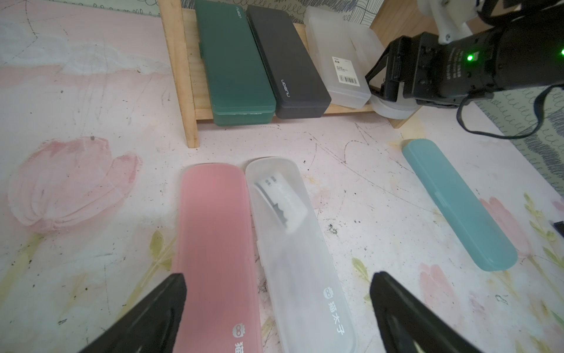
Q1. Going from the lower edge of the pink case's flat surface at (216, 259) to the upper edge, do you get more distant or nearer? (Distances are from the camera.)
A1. More distant.

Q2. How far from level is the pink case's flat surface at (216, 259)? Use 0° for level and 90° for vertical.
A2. 1 degree.

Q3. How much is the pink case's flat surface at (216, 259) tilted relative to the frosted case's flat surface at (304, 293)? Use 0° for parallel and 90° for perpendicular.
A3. 3 degrees.

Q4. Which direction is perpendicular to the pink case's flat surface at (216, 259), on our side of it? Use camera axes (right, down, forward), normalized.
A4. x=0.27, y=-0.50, z=-0.82

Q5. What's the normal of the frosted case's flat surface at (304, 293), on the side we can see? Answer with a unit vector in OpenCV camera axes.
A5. x=0.22, y=-0.50, z=-0.84

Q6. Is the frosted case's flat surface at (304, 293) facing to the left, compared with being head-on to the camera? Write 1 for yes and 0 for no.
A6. 0

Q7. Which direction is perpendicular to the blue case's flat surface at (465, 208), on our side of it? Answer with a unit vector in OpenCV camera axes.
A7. x=0.22, y=-0.50, z=-0.84

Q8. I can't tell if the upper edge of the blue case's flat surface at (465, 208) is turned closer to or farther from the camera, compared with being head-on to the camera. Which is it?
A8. Farther from the camera.

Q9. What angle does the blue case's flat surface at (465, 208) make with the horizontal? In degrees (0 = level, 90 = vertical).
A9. 2 degrees.

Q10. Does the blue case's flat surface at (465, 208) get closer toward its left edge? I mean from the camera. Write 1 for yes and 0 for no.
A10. 1

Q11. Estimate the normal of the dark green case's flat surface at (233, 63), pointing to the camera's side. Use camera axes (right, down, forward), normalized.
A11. x=0.25, y=-0.47, z=-0.85

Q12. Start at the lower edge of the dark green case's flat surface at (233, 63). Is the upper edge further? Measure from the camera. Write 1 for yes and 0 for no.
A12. 1

